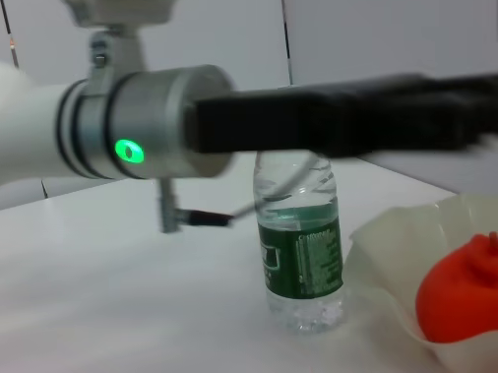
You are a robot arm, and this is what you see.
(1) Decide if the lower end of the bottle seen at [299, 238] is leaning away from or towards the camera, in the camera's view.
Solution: away
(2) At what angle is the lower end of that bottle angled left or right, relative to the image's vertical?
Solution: right by 6 deg
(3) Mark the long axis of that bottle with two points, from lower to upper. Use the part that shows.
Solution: [308, 332] and [290, 149]
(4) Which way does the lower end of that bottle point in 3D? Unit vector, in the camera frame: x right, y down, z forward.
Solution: [0.10, 0.96, 0.26]
